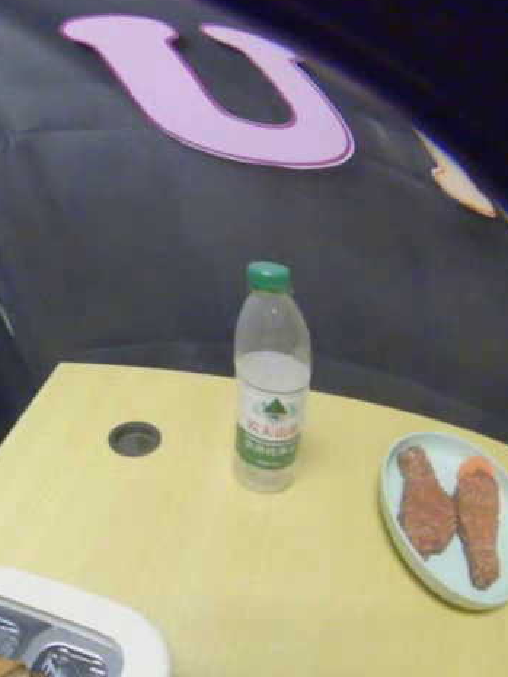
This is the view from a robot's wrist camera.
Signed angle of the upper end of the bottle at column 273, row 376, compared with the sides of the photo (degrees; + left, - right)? -2
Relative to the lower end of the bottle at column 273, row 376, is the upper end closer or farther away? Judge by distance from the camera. Closer.
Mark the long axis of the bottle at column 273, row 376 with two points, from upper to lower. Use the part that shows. column 268, row 262 and column 259, row 491
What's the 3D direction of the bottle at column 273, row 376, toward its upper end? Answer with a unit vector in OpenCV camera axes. [0.05, -0.94, -0.34]
